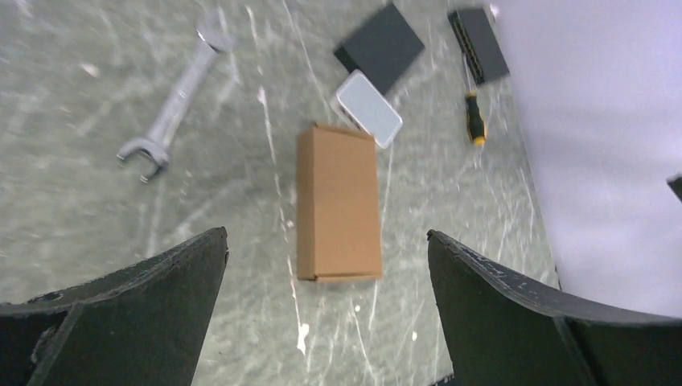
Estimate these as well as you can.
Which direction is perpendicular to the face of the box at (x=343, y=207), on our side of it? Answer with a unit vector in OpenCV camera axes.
x=0.54, y=-0.21, z=-0.82
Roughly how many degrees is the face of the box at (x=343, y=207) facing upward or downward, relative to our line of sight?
Up by 12 deg
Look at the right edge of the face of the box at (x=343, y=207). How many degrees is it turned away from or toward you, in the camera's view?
Away by 33 deg
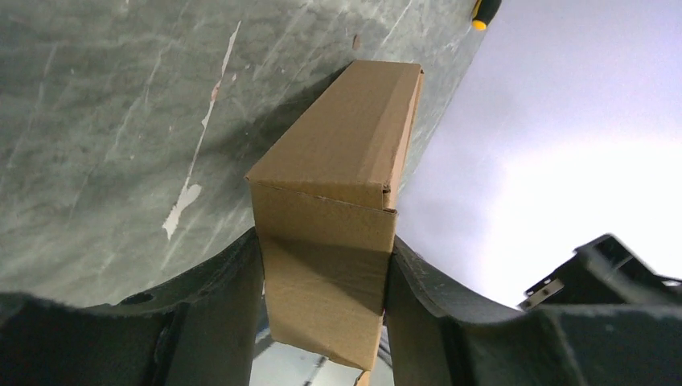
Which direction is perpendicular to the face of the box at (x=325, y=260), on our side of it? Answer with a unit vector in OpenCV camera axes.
x=-0.21, y=0.49, z=-0.85
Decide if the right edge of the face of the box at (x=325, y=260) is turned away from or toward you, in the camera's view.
Toward
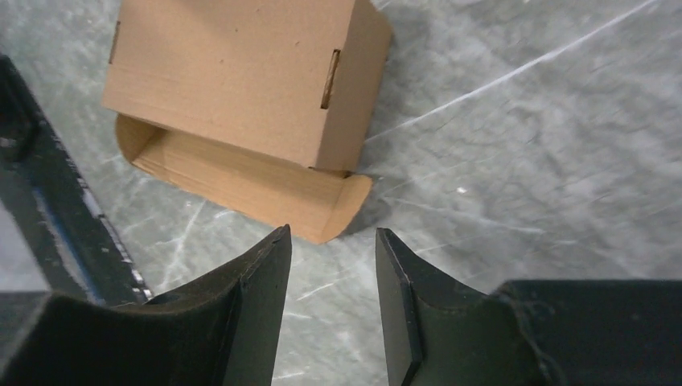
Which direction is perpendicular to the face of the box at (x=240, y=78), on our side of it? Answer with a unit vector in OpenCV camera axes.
x=-0.42, y=0.01, z=-0.91
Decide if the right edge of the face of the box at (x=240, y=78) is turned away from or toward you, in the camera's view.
Toward
